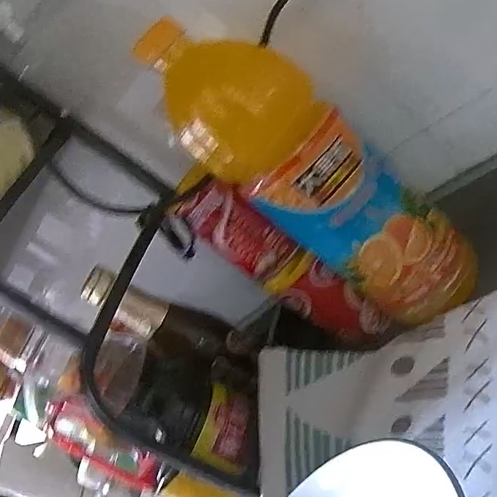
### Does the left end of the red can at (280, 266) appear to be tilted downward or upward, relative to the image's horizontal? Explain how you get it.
Ends: left (186, 192); right (376, 342)
Result: up

